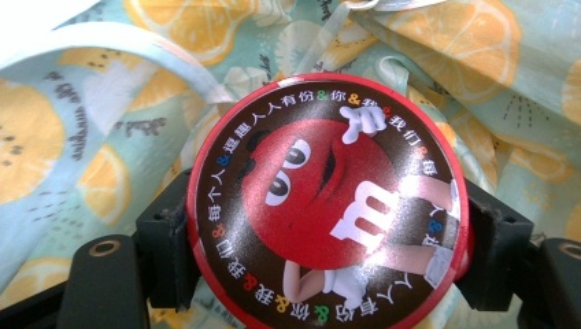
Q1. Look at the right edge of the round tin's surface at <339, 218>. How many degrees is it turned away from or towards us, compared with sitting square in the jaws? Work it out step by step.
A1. Normal (right, down, forward): [-0.05, -0.27, -0.96]
Line between the fingertips: [1.00, 0.00, 0.00]
Result: towards us by 3°

